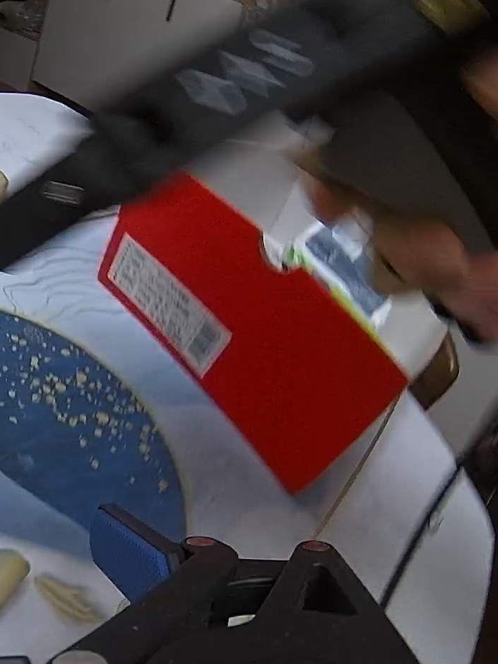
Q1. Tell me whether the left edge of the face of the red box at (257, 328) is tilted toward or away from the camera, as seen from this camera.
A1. Away.

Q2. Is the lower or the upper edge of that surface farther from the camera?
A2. Lower.

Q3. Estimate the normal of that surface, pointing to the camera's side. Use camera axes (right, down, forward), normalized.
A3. (-0.49, 0.25, -0.84)

